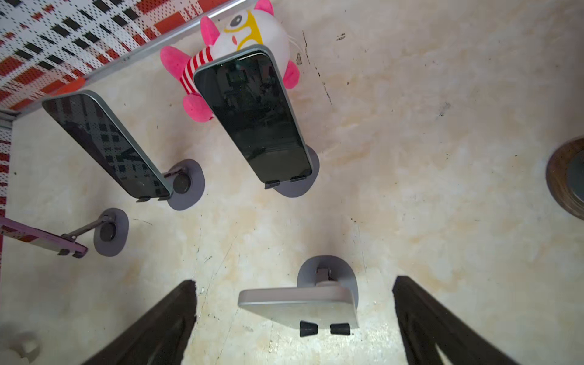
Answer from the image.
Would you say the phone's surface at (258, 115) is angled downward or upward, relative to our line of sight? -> down
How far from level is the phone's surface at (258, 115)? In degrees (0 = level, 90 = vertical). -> 61°
